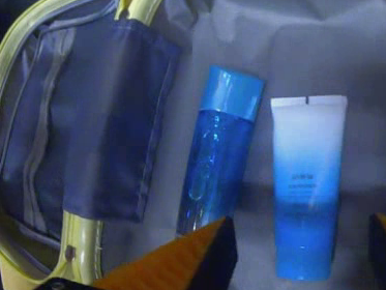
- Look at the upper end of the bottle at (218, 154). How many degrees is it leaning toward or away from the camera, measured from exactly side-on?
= 0°
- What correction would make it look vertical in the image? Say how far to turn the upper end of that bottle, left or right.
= turn it left by 14°
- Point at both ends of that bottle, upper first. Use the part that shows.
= (240, 71) and (199, 237)
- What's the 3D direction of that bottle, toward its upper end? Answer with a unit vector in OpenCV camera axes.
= [0.24, -0.97, 0.02]
